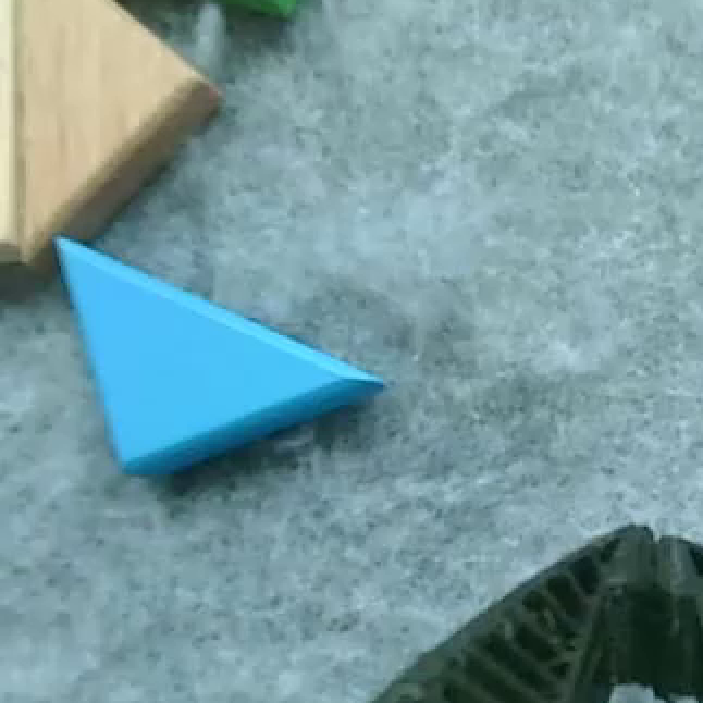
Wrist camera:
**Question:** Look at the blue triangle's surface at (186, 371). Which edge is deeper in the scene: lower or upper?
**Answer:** the upper edge

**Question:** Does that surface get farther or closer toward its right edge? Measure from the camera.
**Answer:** closer

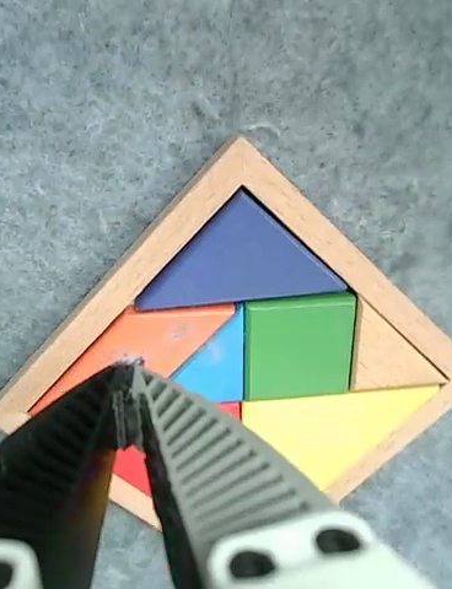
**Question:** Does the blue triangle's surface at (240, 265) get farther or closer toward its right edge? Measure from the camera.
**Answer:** farther

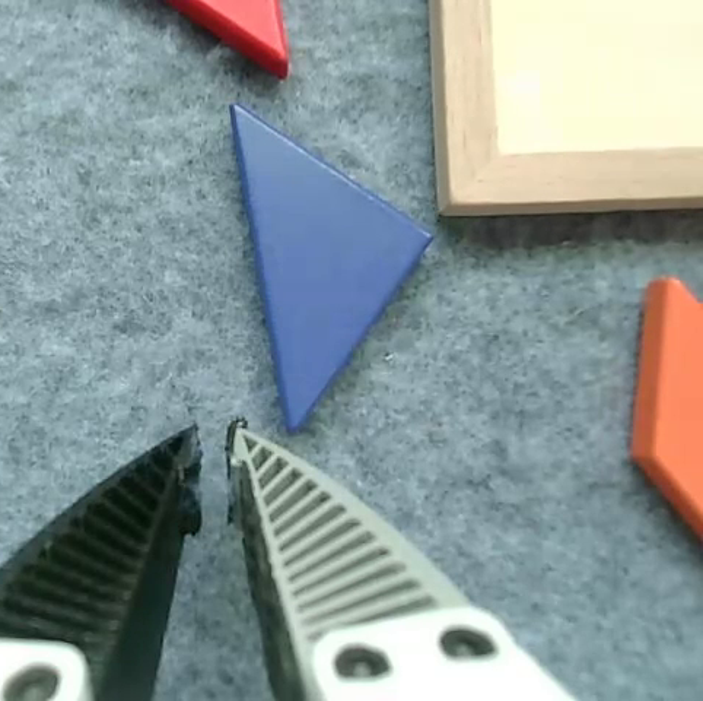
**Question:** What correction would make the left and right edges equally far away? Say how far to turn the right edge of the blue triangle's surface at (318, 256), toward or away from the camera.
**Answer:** turn it toward the camera by 4 degrees

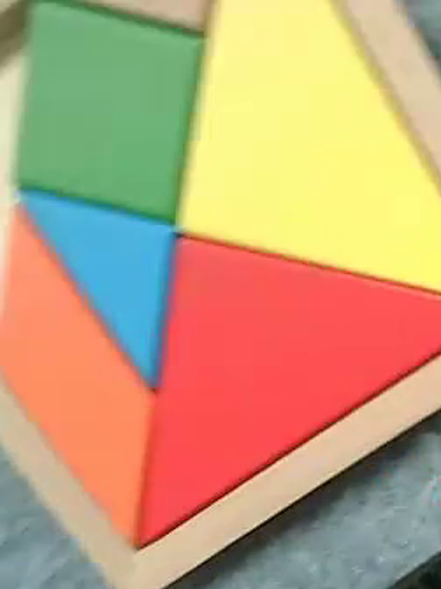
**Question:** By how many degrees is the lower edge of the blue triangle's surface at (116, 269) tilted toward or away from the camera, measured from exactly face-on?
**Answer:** away from the camera by 5 degrees

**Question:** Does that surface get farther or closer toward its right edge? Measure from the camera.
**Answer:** closer

